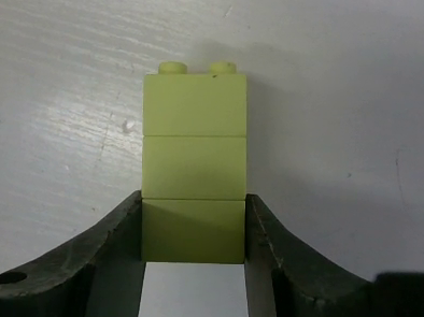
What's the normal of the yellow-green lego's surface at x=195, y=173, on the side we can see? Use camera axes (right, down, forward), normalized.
[-0.04, -0.01, -1.00]

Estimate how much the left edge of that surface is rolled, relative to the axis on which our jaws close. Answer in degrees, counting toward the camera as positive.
-2

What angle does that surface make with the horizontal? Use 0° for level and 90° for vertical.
17 degrees

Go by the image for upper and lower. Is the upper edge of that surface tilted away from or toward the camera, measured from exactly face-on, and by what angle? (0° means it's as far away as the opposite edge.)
toward by 2 degrees

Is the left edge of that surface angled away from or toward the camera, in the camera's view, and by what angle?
away by 5 degrees

